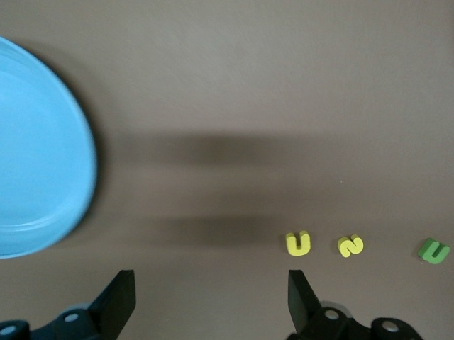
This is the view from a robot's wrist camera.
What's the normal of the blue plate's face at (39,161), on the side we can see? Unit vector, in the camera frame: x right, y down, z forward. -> (-0.01, 0.22, -0.98)
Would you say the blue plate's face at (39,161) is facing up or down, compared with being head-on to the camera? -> down
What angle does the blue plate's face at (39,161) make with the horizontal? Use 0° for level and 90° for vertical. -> 3 degrees
